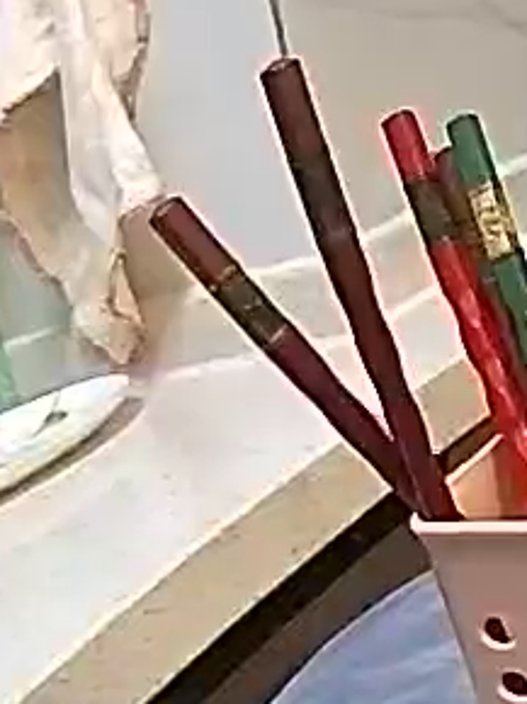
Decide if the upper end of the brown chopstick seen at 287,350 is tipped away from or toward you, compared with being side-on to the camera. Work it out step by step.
Ends: upper 157,203; lower 420,497
Axis, lower to upper (right, down, forward): (-0.67, -0.71, -0.23)
Result: Toward.
